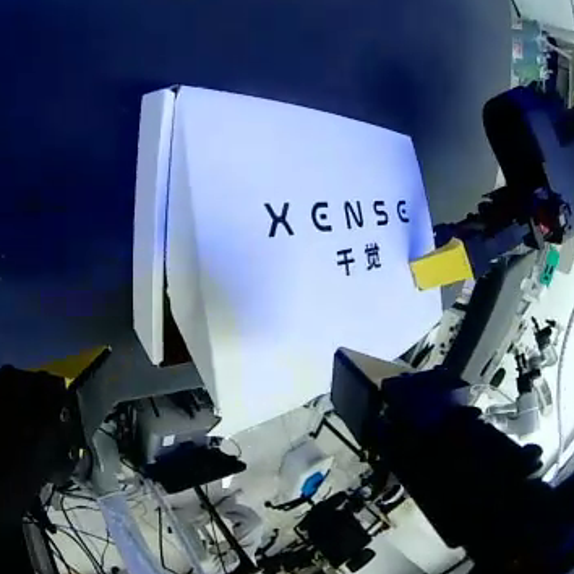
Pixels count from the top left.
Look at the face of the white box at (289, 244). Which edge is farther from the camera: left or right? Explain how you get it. Normal (right, down, forward): (0.63, -0.04, -0.78)
Result: Right.
